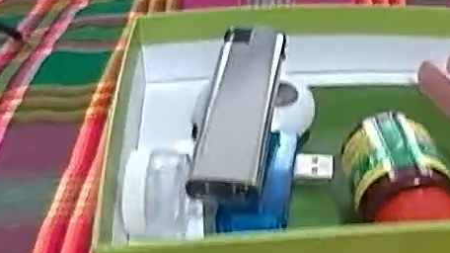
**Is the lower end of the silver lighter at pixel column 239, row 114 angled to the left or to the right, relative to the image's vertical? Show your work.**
Ends: lower column 221, row 203; upper column 258, row 25
Result: Left.

